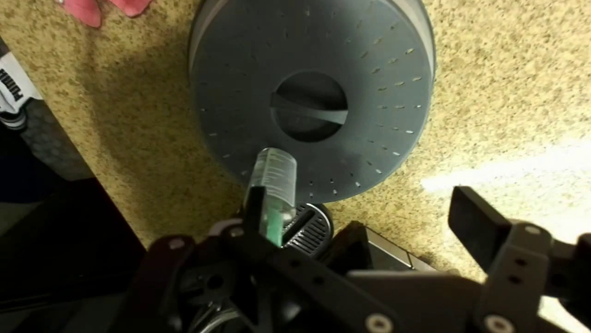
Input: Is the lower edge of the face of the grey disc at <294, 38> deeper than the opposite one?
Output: Yes
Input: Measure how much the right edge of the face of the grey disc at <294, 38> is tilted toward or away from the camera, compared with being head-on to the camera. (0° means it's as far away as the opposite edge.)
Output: 3° toward
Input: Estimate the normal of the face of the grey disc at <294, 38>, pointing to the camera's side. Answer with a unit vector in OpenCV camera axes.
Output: x=-0.05, y=0.50, z=-0.87
